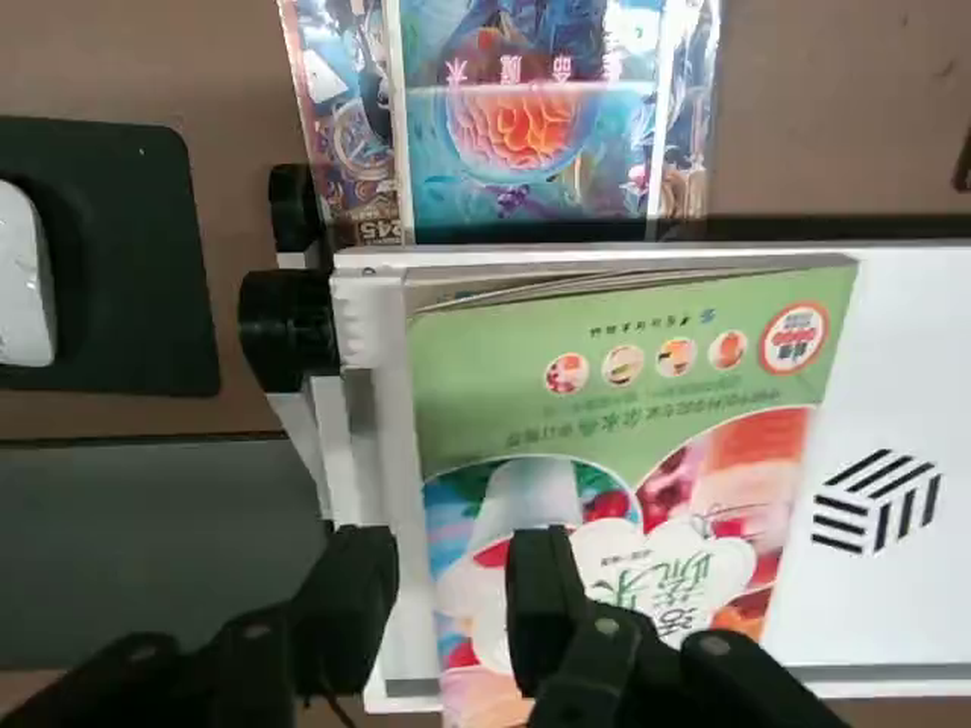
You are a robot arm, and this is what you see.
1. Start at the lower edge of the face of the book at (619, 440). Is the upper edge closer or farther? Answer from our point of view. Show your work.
Normal (right, down, forward): x=0.24, y=0.42, z=-0.88
Result: Closer
